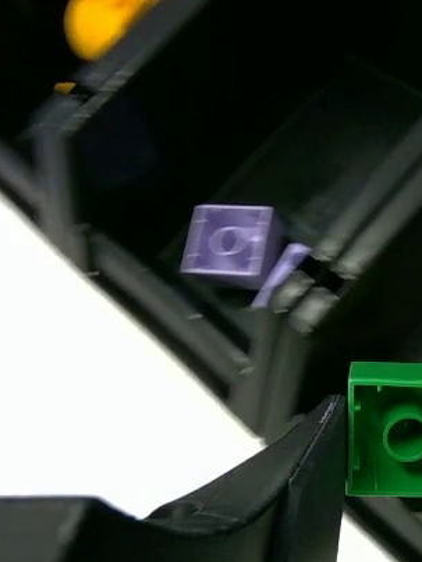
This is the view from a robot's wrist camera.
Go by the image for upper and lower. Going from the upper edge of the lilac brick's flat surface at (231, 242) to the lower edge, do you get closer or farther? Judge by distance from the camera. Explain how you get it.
Normal (right, down, forward): [-0.34, -0.34, -0.88]
Result: Closer
